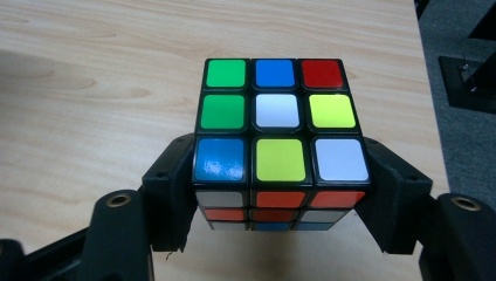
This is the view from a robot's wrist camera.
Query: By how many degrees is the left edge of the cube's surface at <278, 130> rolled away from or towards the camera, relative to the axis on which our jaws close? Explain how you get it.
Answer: Normal (right, down, forward): [0.00, -0.48, -0.88]
Line between the fingertips: [1.00, 0.01, 0.01]
Result: 1 degree away
